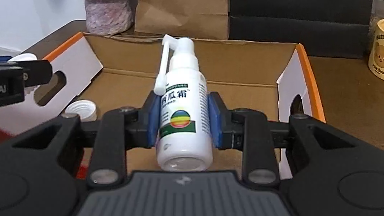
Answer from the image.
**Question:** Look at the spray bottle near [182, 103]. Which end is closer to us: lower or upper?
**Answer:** Lower

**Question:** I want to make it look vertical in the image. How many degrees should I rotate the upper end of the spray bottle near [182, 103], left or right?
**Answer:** Turn it 3° right

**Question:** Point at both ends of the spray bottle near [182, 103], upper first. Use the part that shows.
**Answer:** [178, 34] and [186, 171]

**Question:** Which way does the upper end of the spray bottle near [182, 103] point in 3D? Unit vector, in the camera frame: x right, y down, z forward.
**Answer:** (-0.07, -0.73, 0.68)

